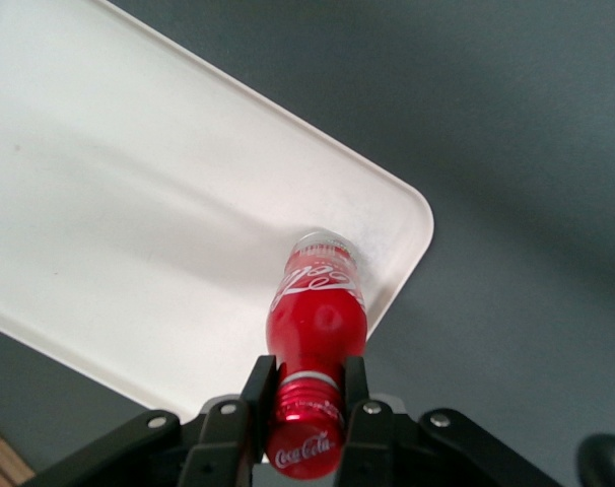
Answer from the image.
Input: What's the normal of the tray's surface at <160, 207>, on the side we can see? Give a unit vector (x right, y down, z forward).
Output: [-0.05, 0.18, -0.98]
